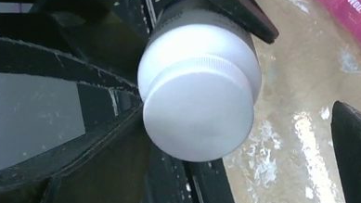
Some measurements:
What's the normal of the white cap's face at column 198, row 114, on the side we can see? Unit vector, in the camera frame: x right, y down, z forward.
[-0.08, 0.50, -0.86]
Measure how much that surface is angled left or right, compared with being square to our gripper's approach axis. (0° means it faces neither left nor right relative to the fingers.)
right by 5 degrees
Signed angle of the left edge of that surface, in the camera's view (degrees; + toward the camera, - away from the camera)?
-2
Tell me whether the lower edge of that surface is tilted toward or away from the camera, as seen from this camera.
away from the camera
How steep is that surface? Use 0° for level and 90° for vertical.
41 degrees
